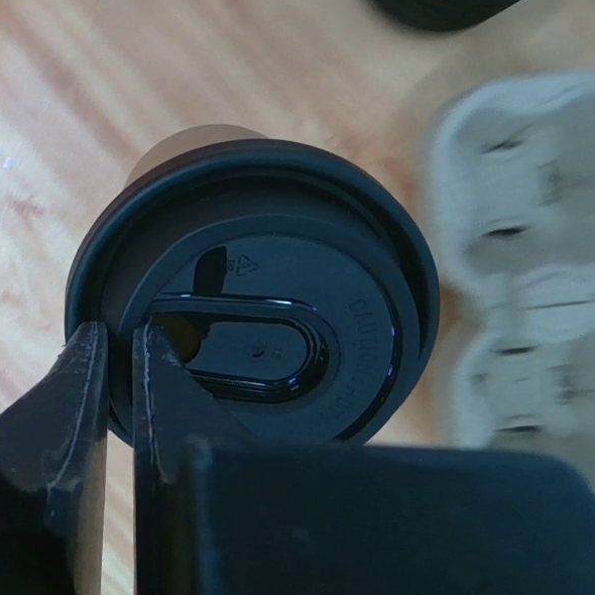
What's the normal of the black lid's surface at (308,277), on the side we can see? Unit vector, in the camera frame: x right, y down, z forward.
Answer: x=0.15, y=0.37, z=-0.92
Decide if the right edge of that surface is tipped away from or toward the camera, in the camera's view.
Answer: away
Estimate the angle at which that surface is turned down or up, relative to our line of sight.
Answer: down by 20°
